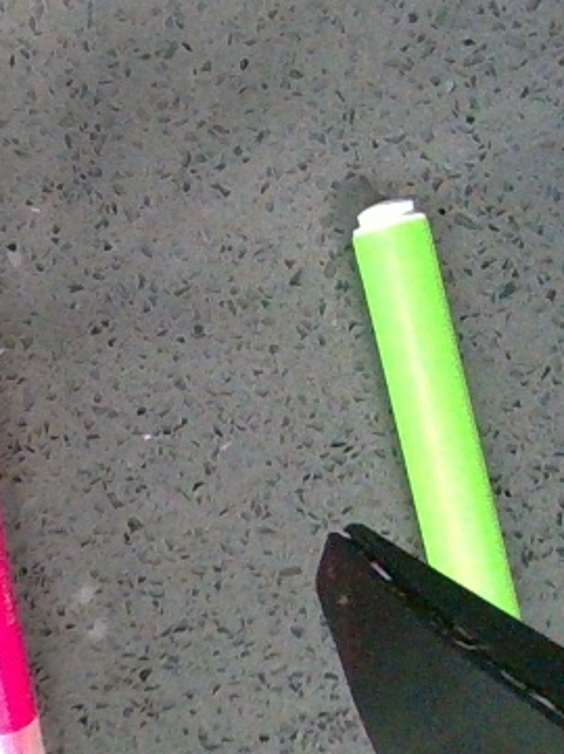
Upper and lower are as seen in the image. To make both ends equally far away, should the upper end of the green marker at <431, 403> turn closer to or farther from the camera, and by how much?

turn it farther from the camera by 7°

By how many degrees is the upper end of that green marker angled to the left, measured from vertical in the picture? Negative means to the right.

13

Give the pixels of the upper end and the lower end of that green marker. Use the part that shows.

<386, 202> and <479, 618>

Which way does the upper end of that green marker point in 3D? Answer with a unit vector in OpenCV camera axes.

[-0.19, -0.98, -0.06]

